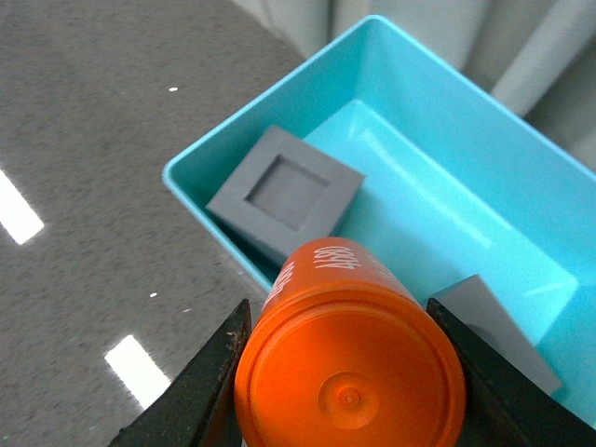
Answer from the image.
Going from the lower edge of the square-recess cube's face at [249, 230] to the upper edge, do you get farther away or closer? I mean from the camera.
farther away
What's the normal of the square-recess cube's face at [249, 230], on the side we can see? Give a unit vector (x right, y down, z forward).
(0.06, -0.37, -0.93)
